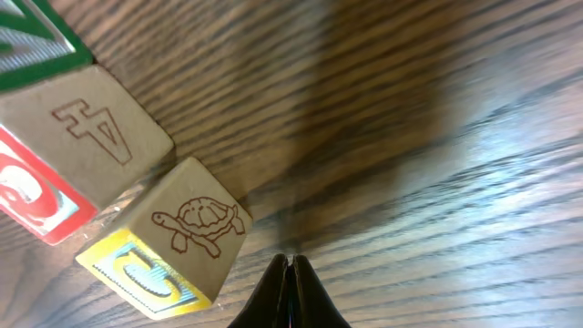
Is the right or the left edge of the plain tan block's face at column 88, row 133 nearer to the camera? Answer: the left edge
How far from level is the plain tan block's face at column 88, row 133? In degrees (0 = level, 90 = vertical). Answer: 89 degrees
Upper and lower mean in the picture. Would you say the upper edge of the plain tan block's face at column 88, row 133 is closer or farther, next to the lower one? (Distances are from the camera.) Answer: farther
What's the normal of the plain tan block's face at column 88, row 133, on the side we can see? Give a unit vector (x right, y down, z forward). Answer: (0.79, -0.36, -0.49)
